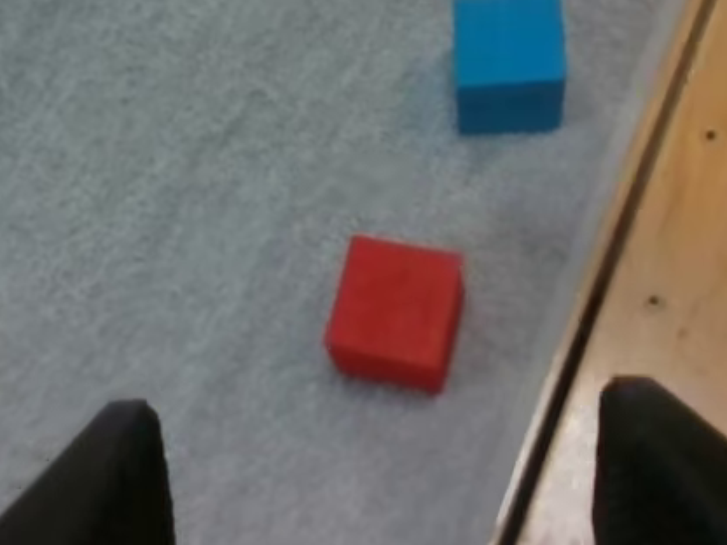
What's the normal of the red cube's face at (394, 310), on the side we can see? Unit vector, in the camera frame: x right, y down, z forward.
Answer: x=-0.11, y=-0.29, z=-0.95
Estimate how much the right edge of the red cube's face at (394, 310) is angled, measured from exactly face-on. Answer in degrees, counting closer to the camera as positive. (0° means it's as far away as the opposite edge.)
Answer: 5
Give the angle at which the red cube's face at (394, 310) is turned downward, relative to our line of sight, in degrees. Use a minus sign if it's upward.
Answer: -15
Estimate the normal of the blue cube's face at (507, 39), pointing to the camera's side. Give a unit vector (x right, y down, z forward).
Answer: x=-0.19, y=-0.26, z=-0.95
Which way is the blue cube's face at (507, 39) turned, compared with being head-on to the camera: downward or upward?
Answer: upward
